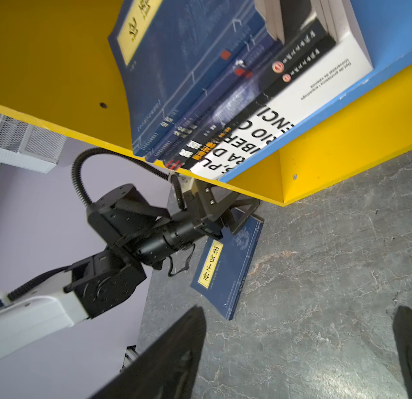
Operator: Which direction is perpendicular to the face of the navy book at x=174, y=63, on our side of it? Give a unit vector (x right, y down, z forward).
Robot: (-0.83, 0.05, -0.55)
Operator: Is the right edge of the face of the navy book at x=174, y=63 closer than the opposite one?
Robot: yes
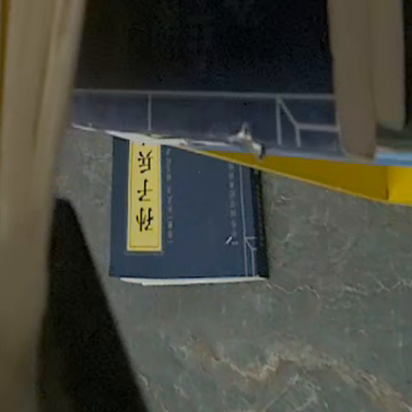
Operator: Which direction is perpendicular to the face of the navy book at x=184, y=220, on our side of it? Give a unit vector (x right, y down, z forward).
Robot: (-0.72, -0.12, -0.68)
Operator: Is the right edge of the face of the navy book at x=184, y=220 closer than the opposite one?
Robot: yes
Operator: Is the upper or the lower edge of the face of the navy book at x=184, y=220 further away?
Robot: upper
